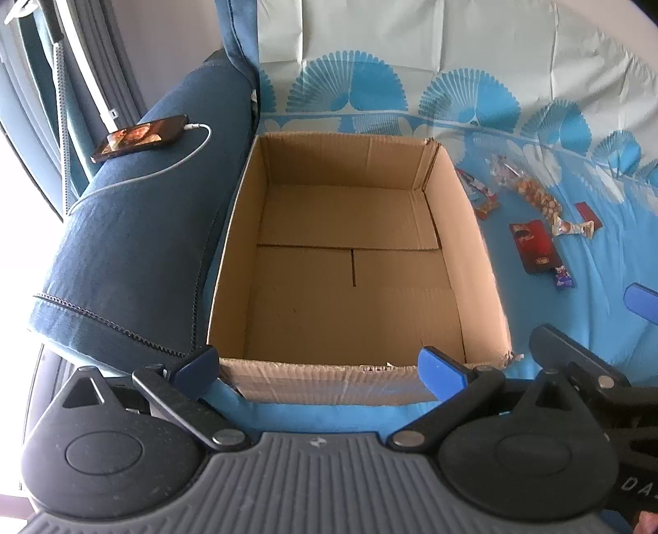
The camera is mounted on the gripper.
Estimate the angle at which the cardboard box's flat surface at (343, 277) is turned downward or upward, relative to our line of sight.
upward by 31°
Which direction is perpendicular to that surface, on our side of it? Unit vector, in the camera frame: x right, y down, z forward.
[0.03, -0.55, -0.84]
